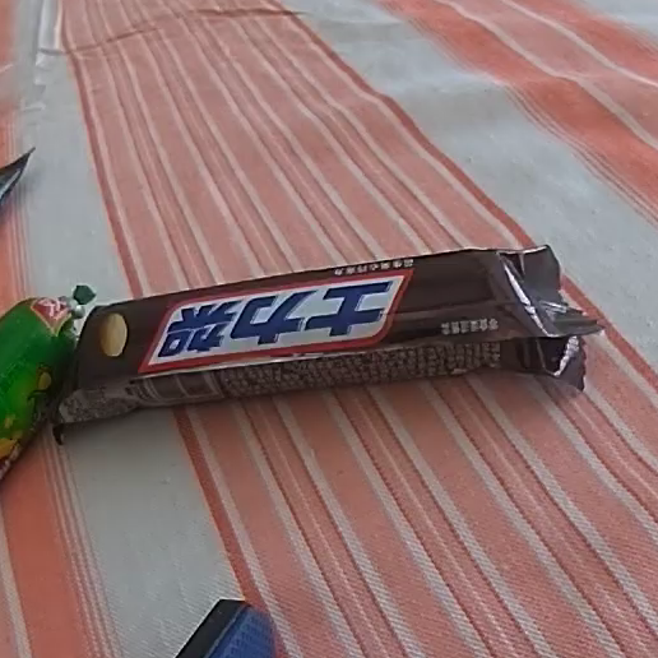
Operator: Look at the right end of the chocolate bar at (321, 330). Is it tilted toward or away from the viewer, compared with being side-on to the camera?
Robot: Toward the viewer.
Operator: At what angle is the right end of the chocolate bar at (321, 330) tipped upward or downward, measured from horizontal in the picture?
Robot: 8 deg upward.
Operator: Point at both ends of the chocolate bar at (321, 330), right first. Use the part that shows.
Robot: (597, 297) and (50, 370)
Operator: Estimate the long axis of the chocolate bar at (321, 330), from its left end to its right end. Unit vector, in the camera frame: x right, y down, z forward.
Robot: [0.97, -0.12, -0.20]
